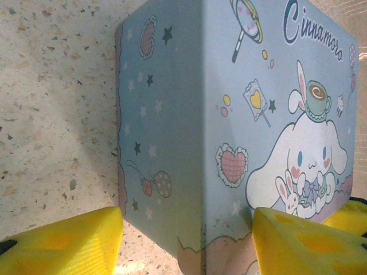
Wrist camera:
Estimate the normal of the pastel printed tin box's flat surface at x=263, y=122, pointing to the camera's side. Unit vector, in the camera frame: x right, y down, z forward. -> [0.62, 0.06, -0.79]
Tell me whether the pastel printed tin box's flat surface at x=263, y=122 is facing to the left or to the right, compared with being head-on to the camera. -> to the right
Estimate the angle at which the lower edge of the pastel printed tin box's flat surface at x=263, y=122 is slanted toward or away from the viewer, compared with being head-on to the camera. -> 2 degrees away from the viewer
